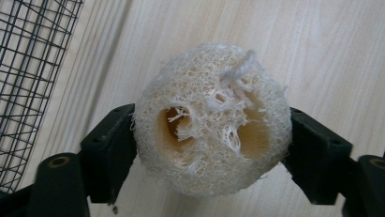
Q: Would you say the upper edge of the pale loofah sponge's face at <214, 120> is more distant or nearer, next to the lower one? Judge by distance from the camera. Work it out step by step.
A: Normal (right, down, forward): [0.02, 0.17, -0.98]
Result: Nearer
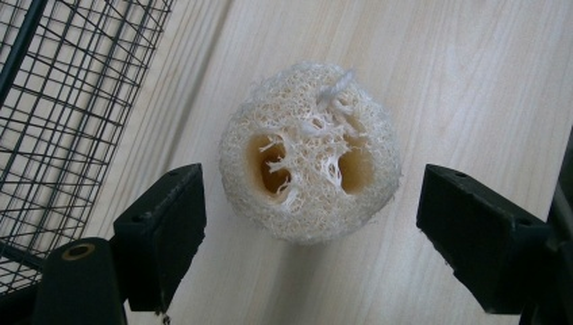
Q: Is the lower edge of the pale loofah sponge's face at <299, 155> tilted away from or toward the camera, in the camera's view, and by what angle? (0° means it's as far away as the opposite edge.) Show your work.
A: Normal (right, down, forward): [-0.13, 0.13, -0.98]
Result: Away from the camera by 6 deg
